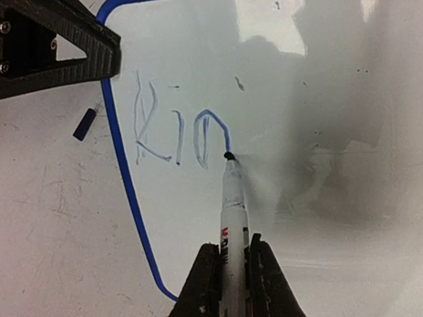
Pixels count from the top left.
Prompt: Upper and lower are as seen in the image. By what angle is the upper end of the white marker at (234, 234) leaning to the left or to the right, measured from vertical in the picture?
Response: 0°.

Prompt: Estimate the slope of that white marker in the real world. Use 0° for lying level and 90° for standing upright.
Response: 33°.

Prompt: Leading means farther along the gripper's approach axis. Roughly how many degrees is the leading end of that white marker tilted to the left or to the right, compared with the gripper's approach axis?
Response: 0°.

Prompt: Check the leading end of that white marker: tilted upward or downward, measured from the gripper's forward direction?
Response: Downward.

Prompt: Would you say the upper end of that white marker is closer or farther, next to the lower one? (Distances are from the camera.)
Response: Farther.

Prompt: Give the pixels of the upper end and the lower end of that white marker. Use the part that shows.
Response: (233, 152) and (234, 316)

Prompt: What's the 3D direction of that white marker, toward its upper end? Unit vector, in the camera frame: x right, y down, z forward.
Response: [0.06, -0.49, 0.87]

